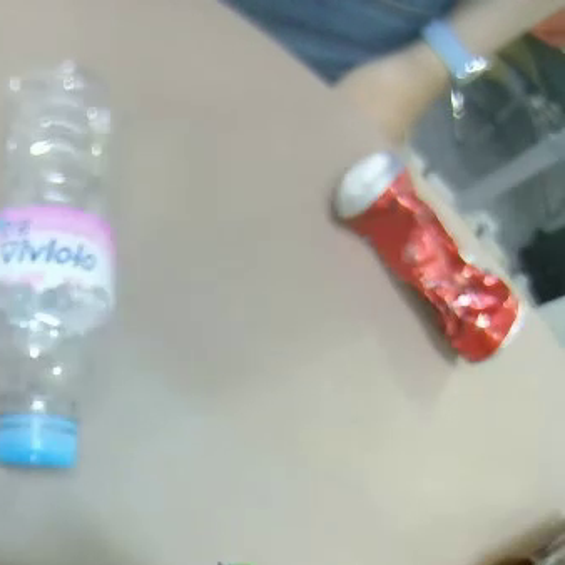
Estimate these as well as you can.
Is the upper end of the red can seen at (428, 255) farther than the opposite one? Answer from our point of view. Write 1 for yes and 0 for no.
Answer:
0
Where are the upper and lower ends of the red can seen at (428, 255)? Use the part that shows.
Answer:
(348, 170) and (501, 347)
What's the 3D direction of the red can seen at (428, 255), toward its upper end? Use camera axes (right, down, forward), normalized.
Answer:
[-0.71, -0.68, -0.17]
